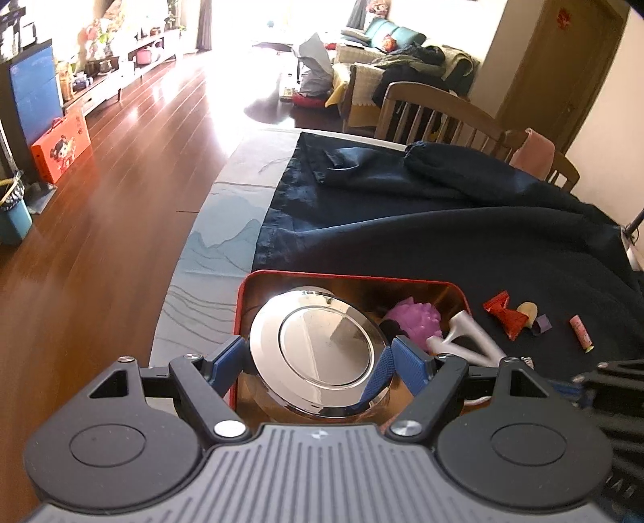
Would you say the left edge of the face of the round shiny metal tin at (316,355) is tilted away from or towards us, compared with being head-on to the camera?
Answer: towards
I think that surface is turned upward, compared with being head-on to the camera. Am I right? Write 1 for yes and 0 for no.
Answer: 1
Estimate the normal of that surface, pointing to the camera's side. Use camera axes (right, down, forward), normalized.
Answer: (0.29, -0.72, -0.63)
